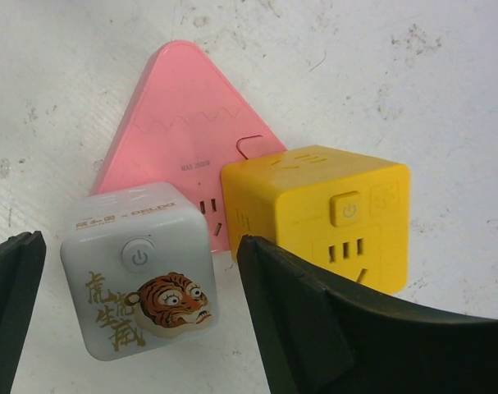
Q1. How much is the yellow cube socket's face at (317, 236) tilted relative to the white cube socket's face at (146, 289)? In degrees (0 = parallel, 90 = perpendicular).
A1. 2 degrees.

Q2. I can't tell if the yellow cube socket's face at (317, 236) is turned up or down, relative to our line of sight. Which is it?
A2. Down.

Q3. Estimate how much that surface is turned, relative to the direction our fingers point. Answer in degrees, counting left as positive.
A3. -11

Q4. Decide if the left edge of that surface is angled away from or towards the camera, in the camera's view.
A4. Towards.

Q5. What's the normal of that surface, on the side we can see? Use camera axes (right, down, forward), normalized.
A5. x=0.41, y=0.24, z=-0.88

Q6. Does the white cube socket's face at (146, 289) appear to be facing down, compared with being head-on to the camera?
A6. Yep.

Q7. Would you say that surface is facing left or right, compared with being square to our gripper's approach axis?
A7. Right.

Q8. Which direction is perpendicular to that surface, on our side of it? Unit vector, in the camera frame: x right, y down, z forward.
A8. x=0.40, y=0.21, z=-0.89

